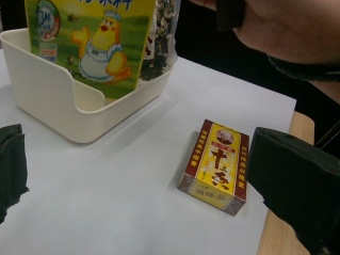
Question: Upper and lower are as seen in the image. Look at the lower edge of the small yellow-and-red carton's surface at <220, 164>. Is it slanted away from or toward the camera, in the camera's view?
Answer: toward

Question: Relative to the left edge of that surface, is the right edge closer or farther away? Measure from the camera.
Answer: farther away

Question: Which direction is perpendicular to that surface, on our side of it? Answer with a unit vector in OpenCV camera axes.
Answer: x=0.29, y=-0.79, z=-0.54

